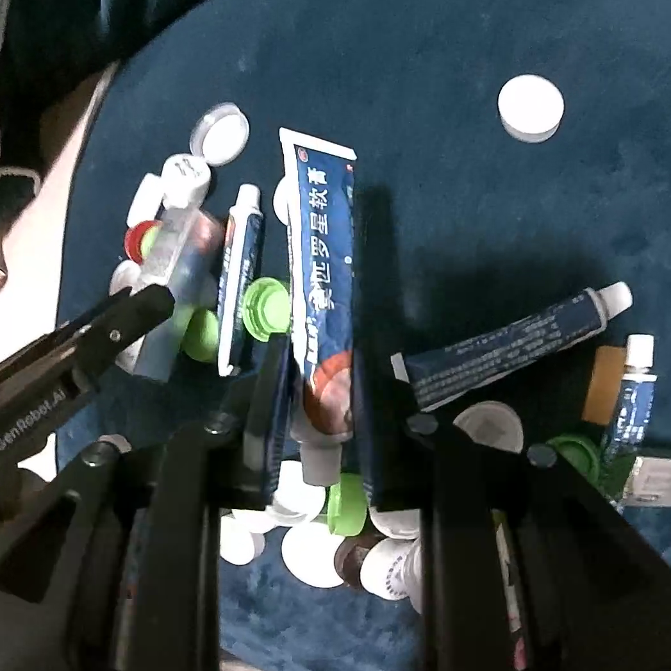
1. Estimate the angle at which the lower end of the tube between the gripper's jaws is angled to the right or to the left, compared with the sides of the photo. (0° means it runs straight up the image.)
0 degrees
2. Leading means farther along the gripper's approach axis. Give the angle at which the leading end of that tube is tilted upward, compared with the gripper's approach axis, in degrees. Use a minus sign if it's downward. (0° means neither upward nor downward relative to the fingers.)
61
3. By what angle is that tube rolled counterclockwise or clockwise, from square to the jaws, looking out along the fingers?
0 degrees
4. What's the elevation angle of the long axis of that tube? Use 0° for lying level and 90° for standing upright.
0 degrees
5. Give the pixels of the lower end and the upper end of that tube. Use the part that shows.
(x=322, y=486) and (x=321, y=127)
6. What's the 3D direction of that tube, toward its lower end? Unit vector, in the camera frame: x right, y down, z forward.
[0.01, 1.00, -0.06]
